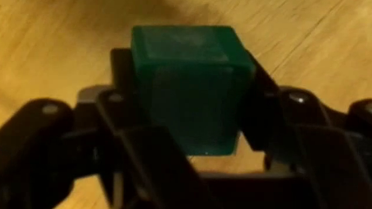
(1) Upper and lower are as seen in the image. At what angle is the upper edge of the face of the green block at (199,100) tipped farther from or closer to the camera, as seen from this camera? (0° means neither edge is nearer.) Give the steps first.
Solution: Normal (right, down, forward): [0.15, 0.56, -0.82]
Result: 34 deg closer.
